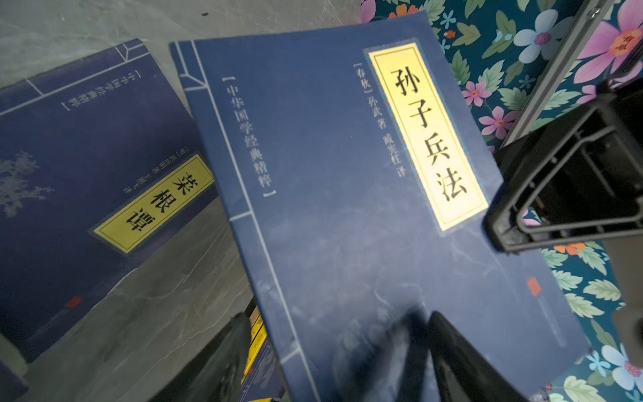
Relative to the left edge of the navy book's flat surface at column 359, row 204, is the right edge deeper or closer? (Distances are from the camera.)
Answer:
Deeper
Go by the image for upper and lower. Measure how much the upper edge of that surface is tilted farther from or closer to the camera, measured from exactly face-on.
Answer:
10° farther from the camera
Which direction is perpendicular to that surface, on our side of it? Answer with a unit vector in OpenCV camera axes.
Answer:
(0.19, -0.18, -0.97)
